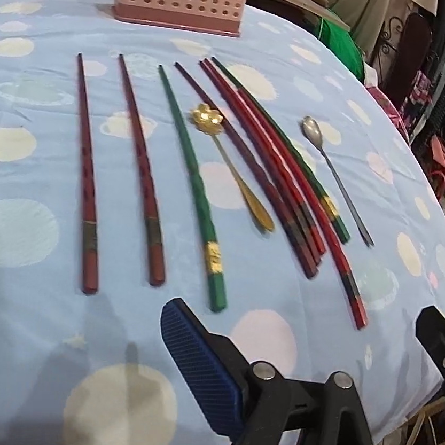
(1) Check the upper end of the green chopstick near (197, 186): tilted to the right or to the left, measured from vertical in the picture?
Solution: to the left
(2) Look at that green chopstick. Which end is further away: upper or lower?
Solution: the upper end
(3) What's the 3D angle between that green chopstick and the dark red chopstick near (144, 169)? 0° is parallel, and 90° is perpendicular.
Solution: 1 degree
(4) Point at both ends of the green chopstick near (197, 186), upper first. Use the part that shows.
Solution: (159, 65) and (219, 311)
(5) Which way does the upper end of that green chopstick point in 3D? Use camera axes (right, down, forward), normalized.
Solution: (-0.21, -0.82, 0.54)
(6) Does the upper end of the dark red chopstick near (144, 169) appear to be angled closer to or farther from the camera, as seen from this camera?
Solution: farther from the camera
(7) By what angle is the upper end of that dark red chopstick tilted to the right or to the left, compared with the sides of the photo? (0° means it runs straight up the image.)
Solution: 10 degrees to the left
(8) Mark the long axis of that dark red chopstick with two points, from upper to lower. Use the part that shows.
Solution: (119, 54) and (158, 286)
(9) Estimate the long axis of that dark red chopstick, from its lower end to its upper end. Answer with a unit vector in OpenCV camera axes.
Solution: (-0.23, -0.82, 0.53)
